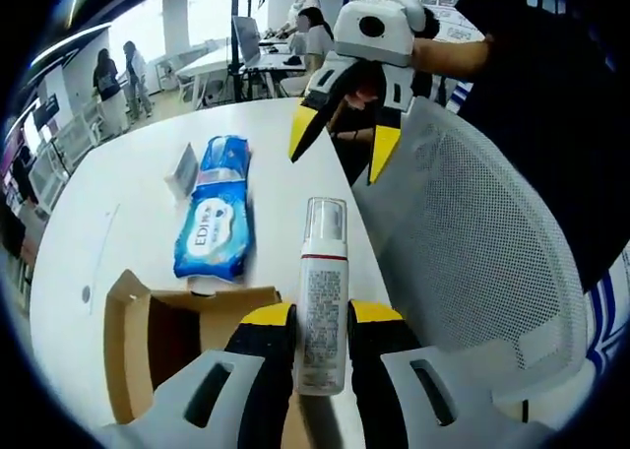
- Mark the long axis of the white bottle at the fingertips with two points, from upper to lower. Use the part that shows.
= (x=328, y=198) and (x=318, y=395)
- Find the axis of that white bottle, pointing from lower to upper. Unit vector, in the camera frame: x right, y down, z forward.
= (0.07, -0.87, 0.49)
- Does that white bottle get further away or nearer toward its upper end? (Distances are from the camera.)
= further away
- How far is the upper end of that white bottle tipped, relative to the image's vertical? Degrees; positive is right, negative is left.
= 3
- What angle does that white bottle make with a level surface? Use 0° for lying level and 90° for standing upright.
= 5 degrees
